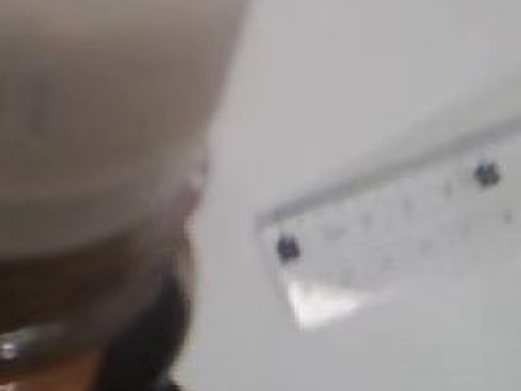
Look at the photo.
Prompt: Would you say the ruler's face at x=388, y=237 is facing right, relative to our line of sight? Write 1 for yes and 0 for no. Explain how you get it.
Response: Normal (right, down, forward): (0.28, 0.02, -0.96)
Result: 1

